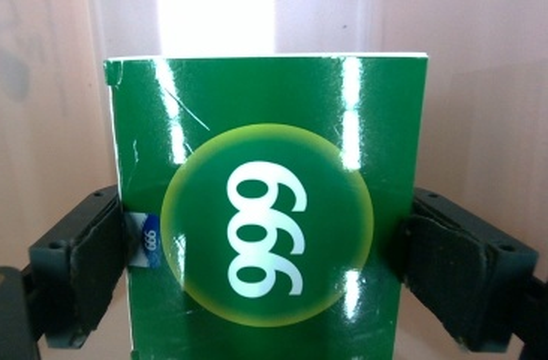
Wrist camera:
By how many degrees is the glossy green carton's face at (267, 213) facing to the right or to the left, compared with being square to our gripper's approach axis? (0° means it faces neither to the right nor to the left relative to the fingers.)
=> to the left by 4 degrees
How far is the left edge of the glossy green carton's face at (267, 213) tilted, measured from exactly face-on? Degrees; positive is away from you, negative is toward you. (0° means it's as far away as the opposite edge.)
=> -3
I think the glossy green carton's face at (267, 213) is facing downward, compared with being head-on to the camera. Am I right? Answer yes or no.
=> yes
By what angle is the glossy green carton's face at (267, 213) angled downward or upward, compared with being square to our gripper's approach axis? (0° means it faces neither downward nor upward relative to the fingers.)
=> upward by 6 degrees
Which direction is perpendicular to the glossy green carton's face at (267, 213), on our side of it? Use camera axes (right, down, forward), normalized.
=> (0.07, 0.20, -0.98)
